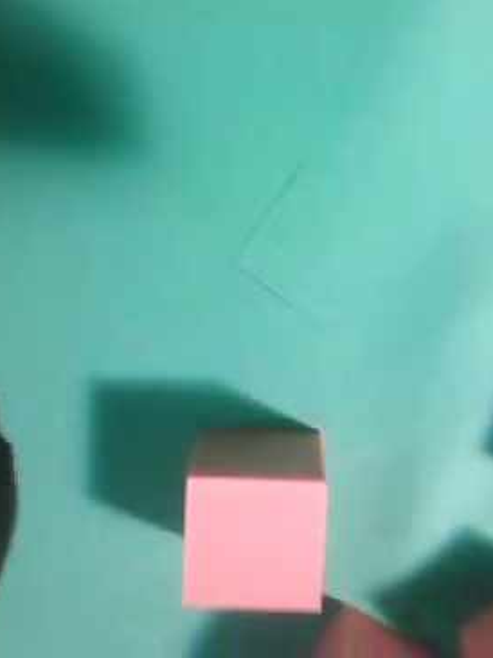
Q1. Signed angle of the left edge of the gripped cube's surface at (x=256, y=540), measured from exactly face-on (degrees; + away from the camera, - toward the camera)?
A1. 4

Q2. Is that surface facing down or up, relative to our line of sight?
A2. Down.

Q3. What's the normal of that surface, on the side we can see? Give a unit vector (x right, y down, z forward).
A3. (-0.08, 0.18, -0.98)

